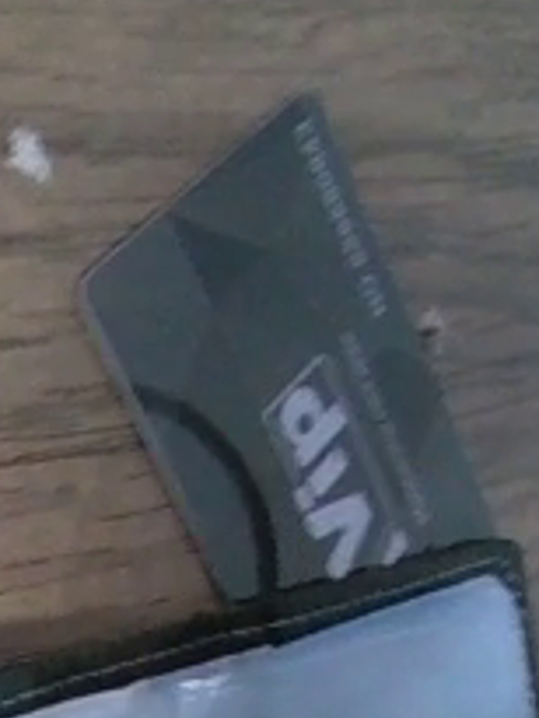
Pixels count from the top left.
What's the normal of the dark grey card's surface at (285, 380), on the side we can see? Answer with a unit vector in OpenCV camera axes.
(0.78, -0.20, -0.60)
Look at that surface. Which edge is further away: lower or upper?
The upper edge.
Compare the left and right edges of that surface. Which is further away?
The right edge.
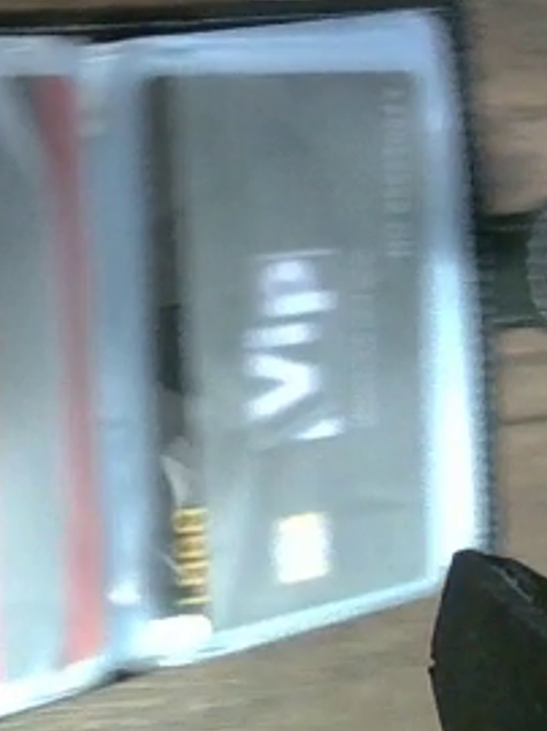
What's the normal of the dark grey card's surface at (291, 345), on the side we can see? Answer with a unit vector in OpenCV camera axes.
(0.61, 0.15, -0.78)
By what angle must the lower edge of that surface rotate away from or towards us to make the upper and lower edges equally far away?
Turn it 10° towards us.
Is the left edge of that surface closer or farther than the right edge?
Closer.
